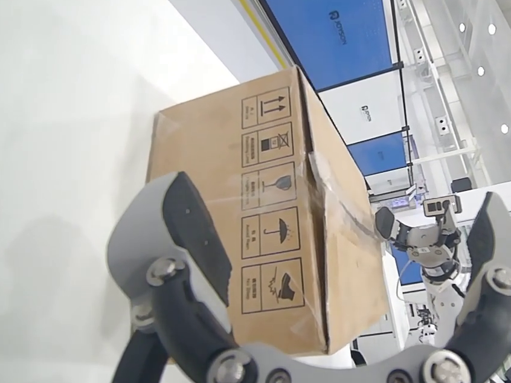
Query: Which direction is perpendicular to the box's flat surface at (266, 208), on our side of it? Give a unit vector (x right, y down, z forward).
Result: x=-0.50, y=-0.28, z=-0.82
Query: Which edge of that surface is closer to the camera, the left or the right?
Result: right
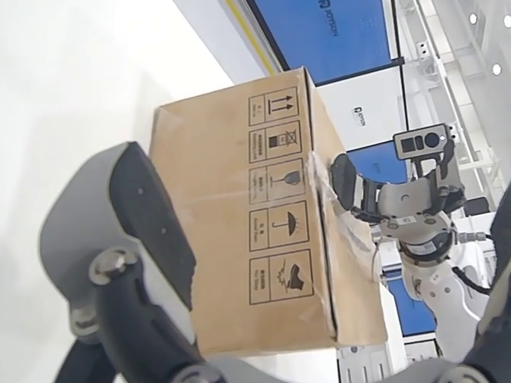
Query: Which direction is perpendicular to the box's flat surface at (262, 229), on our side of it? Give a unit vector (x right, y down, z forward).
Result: x=-0.36, y=-0.32, z=-0.87
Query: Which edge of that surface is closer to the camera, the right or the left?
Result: right
